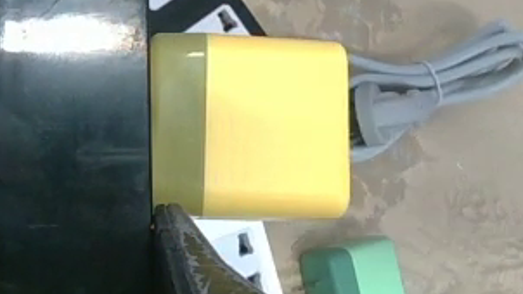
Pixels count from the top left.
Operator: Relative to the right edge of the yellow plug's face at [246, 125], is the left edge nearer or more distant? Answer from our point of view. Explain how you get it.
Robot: Normal (right, down, forward): [0.22, -0.13, -0.97]
Result: Nearer.
